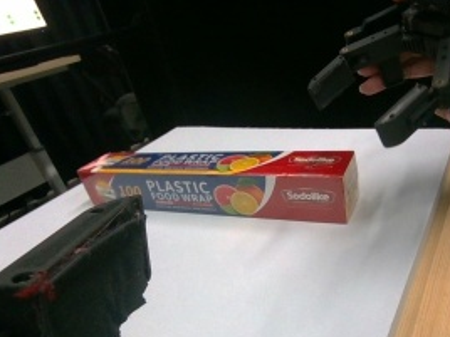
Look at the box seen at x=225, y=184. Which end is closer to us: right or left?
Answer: right
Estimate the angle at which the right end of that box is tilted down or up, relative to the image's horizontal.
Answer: 3 degrees down
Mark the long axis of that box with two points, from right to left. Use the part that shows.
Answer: x=357, y=190 and x=77, y=176
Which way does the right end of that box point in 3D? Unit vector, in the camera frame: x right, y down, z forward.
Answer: [0.85, 0.02, -0.53]
